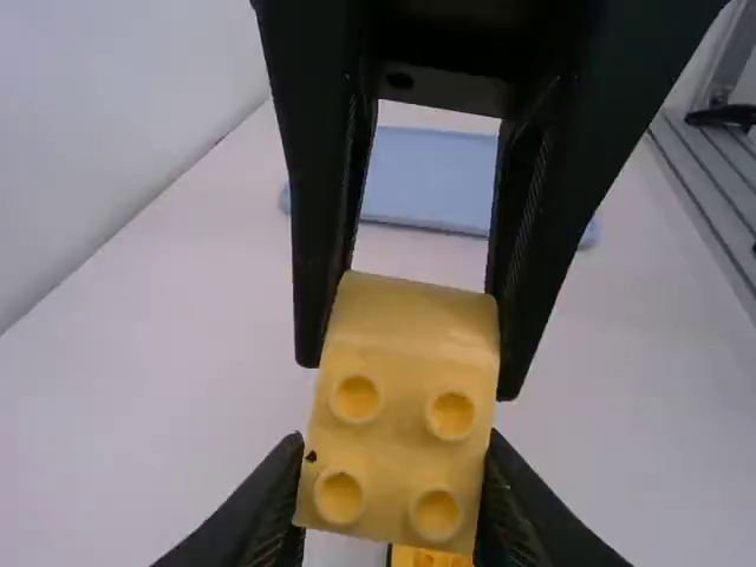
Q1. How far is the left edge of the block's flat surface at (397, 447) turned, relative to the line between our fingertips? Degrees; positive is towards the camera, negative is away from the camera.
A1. -3

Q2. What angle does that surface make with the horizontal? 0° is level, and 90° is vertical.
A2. 46 degrees

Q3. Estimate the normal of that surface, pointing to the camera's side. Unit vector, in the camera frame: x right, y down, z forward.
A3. x=-0.08, y=-0.07, z=-0.99

